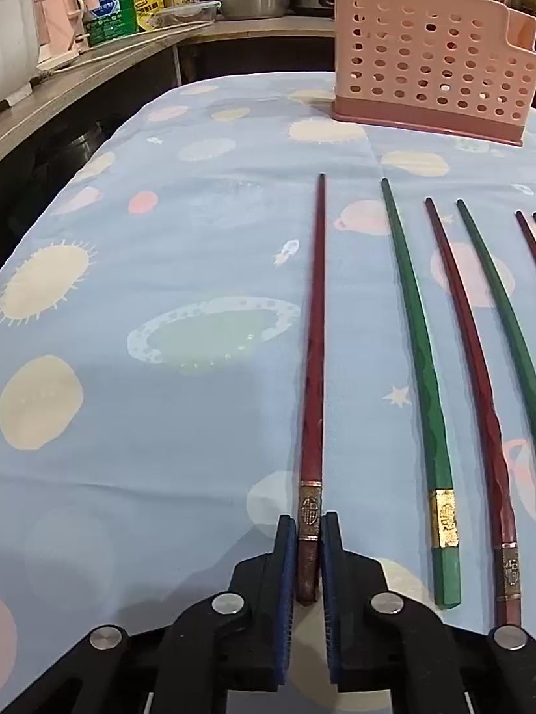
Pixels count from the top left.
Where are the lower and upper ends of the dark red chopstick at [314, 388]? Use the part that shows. [305, 603] and [322, 173]
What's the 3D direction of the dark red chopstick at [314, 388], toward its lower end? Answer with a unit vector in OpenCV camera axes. [-0.09, 0.81, -0.58]
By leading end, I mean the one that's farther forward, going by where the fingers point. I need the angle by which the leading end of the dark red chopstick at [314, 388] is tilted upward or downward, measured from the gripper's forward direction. 48 degrees upward.
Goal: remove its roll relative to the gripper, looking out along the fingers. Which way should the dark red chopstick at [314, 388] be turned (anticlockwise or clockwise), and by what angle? Turn it 3 degrees anticlockwise.
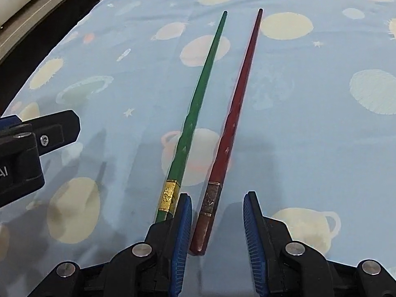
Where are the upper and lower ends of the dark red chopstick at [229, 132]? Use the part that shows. [261, 9] and [195, 255]
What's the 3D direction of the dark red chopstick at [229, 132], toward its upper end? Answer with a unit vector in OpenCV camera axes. [0.28, -0.83, 0.48]
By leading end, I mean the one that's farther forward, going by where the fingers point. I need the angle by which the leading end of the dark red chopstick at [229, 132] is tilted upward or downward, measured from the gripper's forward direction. 42 degrees upward.
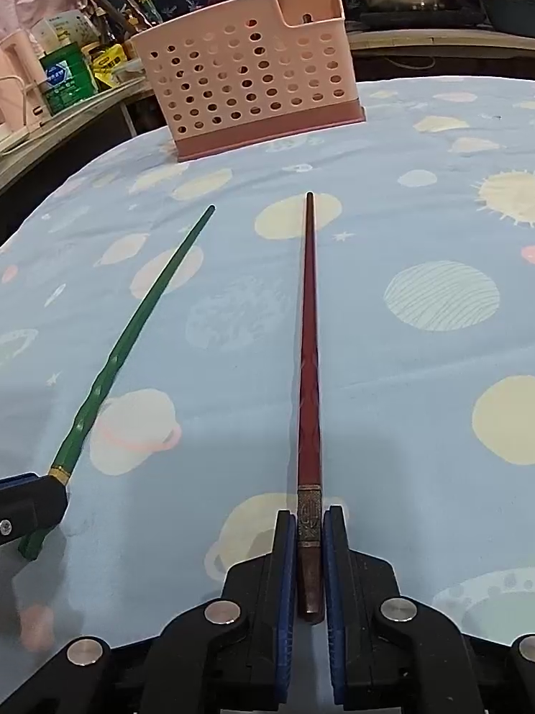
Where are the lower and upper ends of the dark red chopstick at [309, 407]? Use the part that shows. [310, 622] and [308, 192]
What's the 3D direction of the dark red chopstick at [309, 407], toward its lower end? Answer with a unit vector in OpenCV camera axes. [-0.06, 0.70, -0.71]
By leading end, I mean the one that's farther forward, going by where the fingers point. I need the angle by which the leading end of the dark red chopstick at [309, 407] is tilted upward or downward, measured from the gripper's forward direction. 37 degrees upward.
